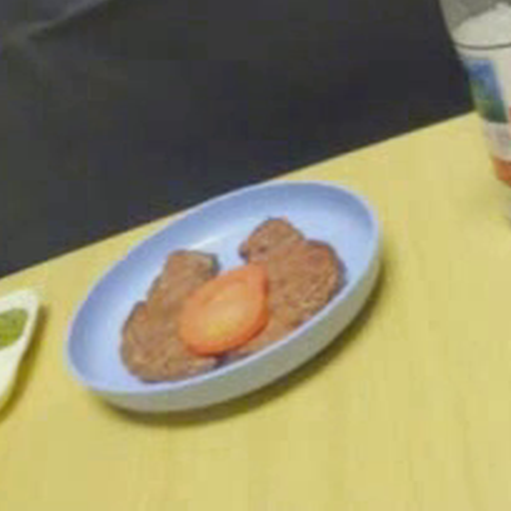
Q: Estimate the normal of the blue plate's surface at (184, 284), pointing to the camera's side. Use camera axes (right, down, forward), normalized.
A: [-0.42, -0.75, -0.50]
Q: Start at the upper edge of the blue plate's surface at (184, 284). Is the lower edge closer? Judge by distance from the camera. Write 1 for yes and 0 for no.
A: 1
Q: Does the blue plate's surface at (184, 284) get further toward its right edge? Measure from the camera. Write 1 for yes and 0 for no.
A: 0
